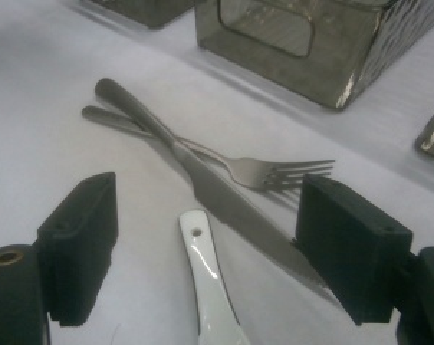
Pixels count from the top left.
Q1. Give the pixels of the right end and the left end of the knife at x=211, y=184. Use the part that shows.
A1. x=330, y=302 and x=103, y=77

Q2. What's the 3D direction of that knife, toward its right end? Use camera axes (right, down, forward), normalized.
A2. x=0.66, y=0.63, z=-0.42

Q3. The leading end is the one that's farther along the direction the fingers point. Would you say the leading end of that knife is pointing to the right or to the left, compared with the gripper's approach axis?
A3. left

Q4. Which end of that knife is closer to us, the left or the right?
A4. right

